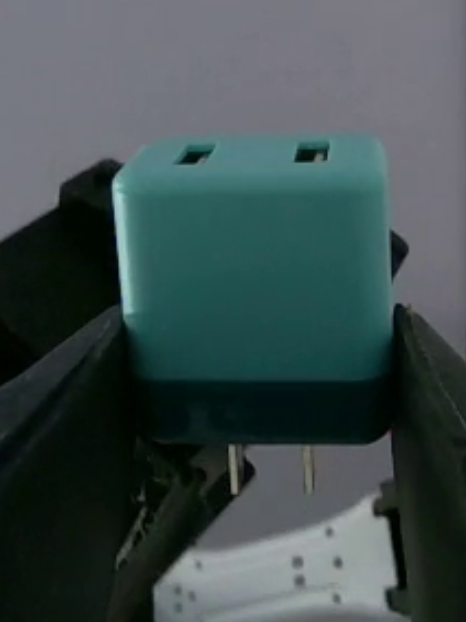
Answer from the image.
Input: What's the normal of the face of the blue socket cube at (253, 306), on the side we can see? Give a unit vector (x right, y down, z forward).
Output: x=-0.13, y=0.38, z=-0.92
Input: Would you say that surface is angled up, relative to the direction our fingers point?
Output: Yes
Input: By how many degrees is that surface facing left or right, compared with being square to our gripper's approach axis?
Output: Left by 3°
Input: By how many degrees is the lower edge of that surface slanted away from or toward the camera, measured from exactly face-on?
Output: Away by 22°
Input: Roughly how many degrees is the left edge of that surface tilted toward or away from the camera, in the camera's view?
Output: Away by 6°
